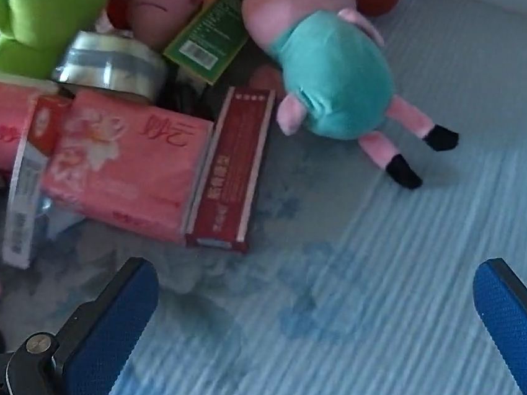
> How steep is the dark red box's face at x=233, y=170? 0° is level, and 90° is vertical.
3 deg
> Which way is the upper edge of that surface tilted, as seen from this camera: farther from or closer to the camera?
Farther
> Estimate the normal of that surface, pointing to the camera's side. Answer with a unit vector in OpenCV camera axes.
x=-0.03, y=-0.44, z=-0.90
